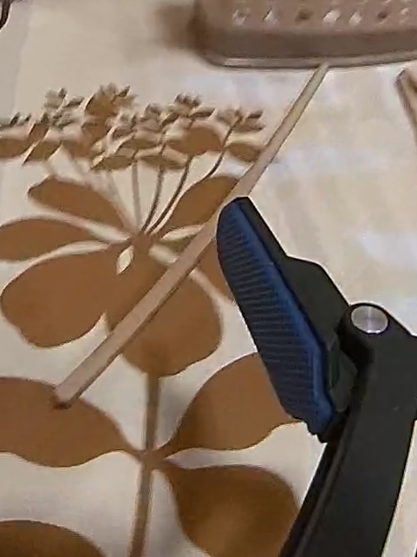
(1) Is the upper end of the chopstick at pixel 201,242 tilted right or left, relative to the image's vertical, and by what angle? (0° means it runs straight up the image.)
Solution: Right by 39°.
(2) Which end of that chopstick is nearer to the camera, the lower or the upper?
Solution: Lower.
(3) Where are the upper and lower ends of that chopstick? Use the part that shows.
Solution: 326,64 and 56,403
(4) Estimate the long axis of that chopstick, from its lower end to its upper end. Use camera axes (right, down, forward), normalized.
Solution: (0.49, -0.66, 0.57)
